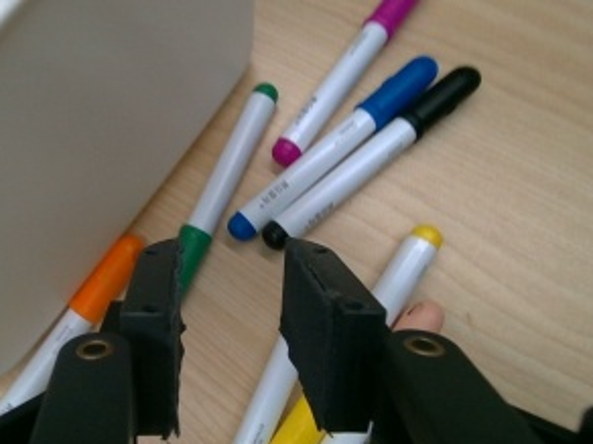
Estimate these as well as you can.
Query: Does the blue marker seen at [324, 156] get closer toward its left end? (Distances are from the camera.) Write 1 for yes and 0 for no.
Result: 1
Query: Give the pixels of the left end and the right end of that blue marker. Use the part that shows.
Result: [233, 236] and [433, 61]
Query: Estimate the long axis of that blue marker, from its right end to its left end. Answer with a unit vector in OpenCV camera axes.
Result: x=-0.72, y=0.65, z=-0.24
